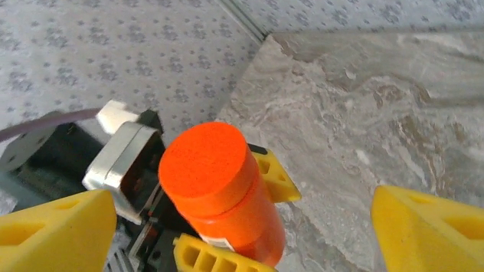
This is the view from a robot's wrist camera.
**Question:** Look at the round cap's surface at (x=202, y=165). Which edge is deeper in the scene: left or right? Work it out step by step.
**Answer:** Normal (right, down, forward): (-0.22, -0.62, -0.76)
Result: Left.

